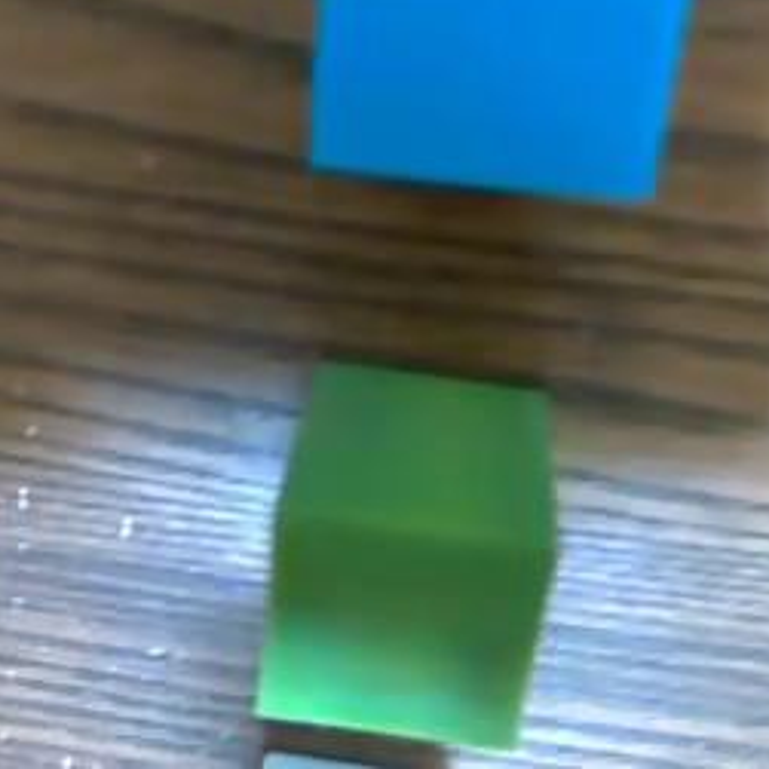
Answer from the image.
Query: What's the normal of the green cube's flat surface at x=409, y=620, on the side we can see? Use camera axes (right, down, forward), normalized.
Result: x=-0.03, y=0.47, z=-0.88
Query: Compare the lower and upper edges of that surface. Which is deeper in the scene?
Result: lower
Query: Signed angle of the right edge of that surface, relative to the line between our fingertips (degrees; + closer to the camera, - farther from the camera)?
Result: 0
